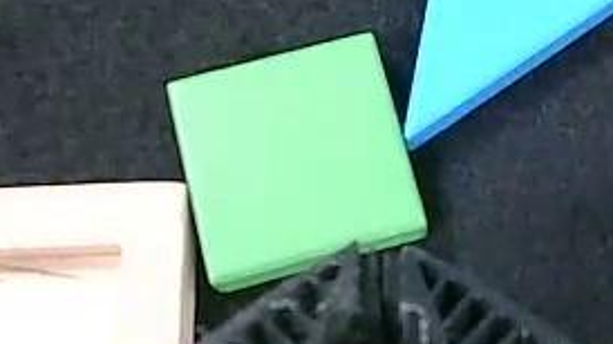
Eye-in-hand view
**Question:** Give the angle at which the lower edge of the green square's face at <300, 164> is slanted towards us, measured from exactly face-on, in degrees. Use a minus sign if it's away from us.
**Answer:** 16

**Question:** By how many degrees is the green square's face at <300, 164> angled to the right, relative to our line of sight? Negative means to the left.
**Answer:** -9

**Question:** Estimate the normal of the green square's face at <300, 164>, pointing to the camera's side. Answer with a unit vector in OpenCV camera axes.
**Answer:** [-0.15, -0.26, -0.95]

